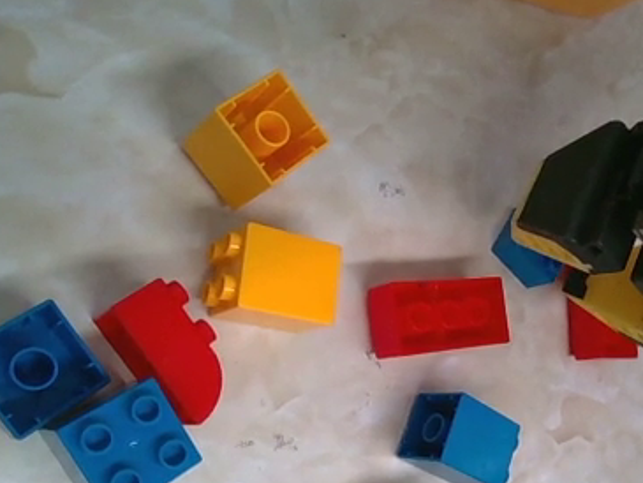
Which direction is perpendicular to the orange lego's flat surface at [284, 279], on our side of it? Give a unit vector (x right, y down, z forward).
[0.46, -0.20, -0.87]
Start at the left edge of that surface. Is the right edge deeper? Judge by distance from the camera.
Yes.
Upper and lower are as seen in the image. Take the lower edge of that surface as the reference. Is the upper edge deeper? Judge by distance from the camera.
Yes.
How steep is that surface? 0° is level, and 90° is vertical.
0°.
